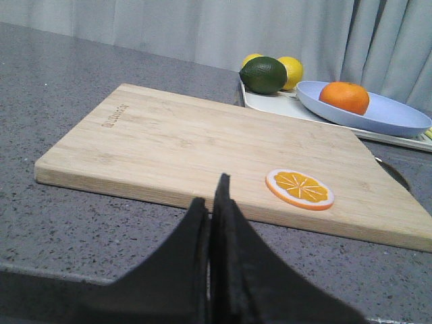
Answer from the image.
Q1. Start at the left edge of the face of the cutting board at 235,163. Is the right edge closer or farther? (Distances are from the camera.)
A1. farther

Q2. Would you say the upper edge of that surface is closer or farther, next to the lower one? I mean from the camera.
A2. farther

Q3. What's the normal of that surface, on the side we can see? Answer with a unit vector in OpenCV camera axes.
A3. [0.20, -0.87, -0.46]

